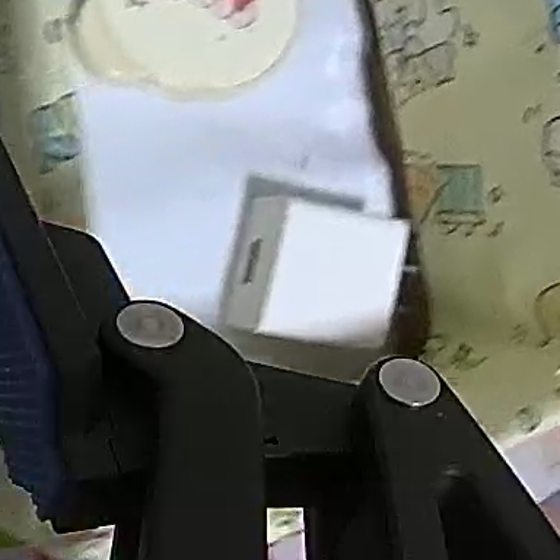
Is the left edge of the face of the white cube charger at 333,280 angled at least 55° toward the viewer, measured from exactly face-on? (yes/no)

no

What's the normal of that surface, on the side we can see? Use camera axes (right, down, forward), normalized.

(0.47, 0.06, -0.88)

